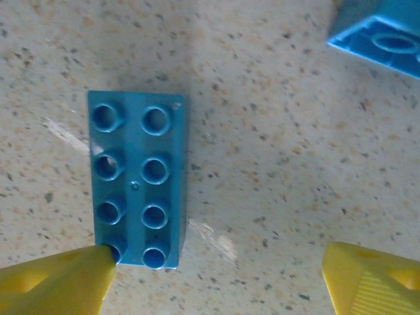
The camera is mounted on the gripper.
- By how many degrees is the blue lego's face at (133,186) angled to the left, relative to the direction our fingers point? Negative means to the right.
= 0
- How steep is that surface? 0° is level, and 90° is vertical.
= 2 deg
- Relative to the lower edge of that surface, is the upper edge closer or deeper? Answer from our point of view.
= Closer
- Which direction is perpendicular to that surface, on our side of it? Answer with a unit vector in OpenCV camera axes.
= (-0.01, 0.21, -0.98)
